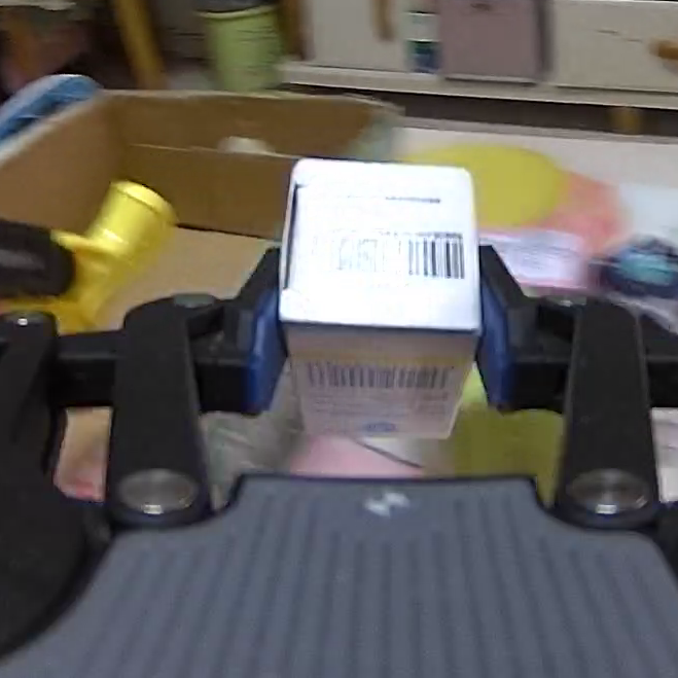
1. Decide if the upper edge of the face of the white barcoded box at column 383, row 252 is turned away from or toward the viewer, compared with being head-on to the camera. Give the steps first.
Normal (right, down, forward): [-0.02, -0.37, -0.93]
Result: away
